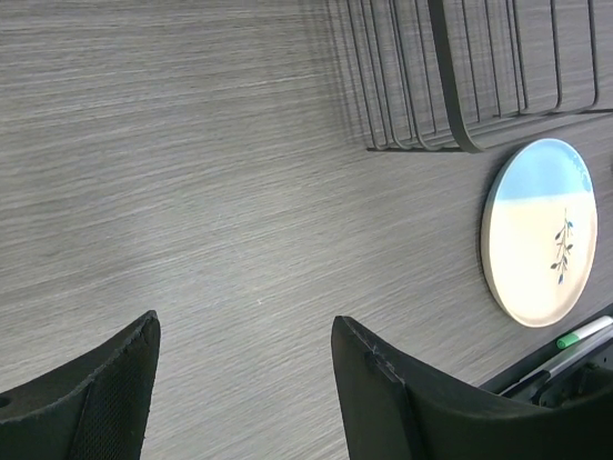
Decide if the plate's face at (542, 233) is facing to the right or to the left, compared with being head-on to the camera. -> right
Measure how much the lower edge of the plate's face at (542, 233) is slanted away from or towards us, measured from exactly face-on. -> 4° away
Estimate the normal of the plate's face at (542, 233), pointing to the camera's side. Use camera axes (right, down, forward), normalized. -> x=0.56, y=0.01, z=-0.83
